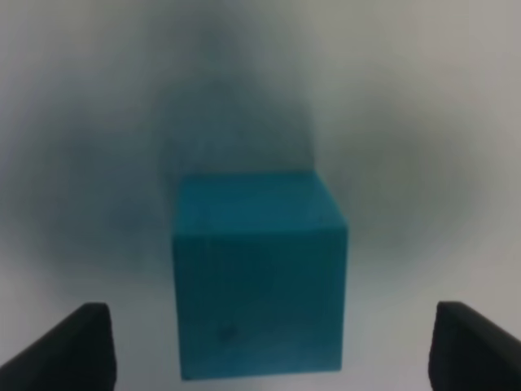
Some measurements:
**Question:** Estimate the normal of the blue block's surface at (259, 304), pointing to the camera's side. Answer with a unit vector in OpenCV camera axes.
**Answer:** [0.10, 0.31, -0.95]

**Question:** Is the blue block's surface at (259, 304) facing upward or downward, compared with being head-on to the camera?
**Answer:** down

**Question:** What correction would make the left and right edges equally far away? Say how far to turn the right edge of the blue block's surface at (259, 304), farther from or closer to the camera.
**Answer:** turn it 6° closer to the camera

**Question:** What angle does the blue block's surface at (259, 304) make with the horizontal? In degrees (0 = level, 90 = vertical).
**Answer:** 4°

